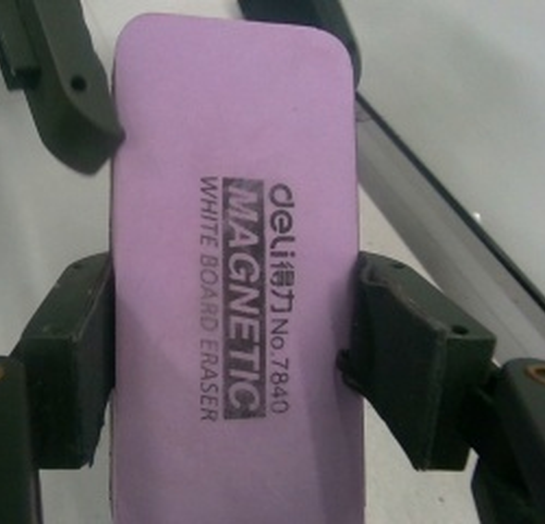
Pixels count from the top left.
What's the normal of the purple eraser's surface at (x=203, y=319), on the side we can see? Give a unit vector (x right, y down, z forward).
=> [0.29, -0.06, -0.96]
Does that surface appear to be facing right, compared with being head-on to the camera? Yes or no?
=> yes
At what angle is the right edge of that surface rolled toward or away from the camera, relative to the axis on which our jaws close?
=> 6 degrees away from the camera
